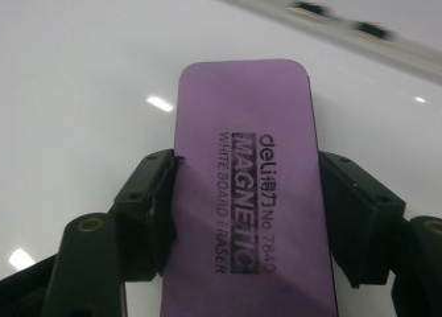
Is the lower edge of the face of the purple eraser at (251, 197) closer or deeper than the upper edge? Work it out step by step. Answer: Normal (right, down, forward): x=-0.07, y=-0.33, z=-0.94
Result: closer
